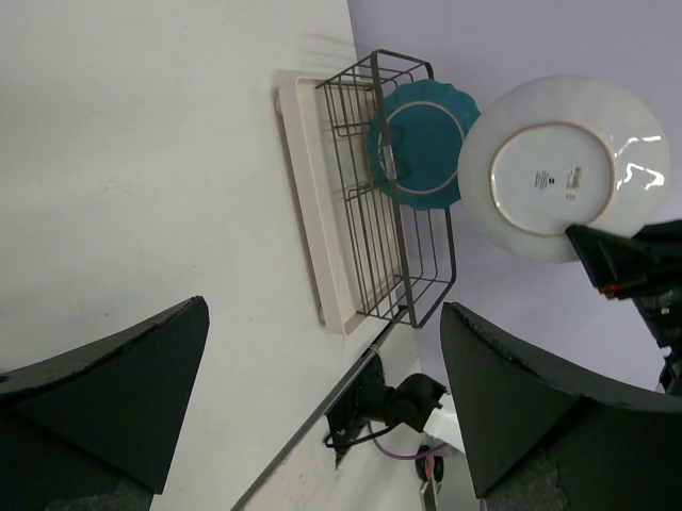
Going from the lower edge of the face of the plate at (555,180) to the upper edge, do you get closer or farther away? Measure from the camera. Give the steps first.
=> Normal (right, down, forward): (-0.49, 0.35, -0.80)
Result: Closer
